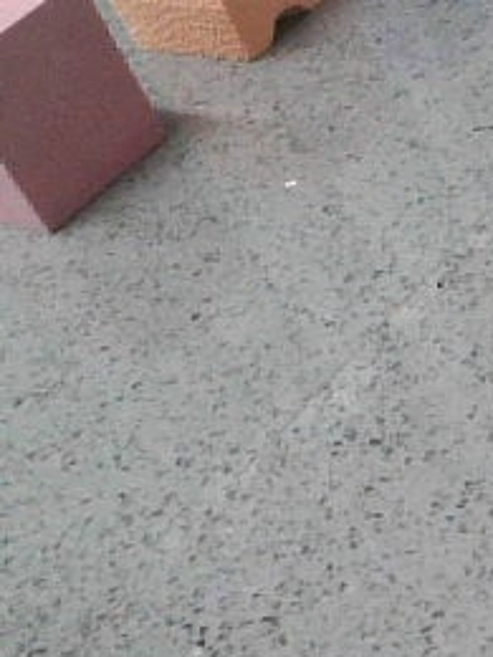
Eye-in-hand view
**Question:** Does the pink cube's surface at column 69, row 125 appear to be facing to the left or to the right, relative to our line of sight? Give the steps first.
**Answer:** Normal (right, down, forward): (0.68, 0.15, -0.72)
Result: To the right.

